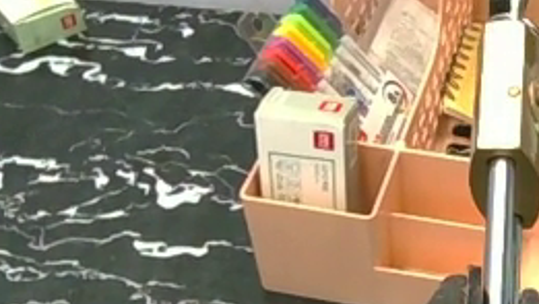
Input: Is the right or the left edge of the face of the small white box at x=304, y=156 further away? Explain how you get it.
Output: Normal (right, down, forward): [-0.34, 0.42, -0.84]
Result: The left edge.
